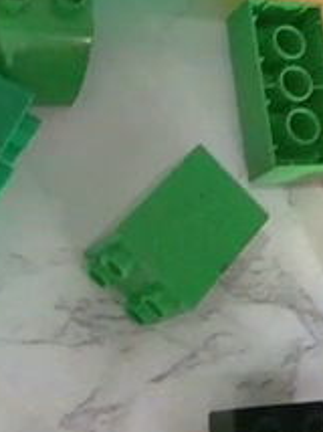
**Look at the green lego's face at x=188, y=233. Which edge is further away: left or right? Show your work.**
Normal (right, down, forward): [0.33, -0.22, -0.92]
Result: The right edge

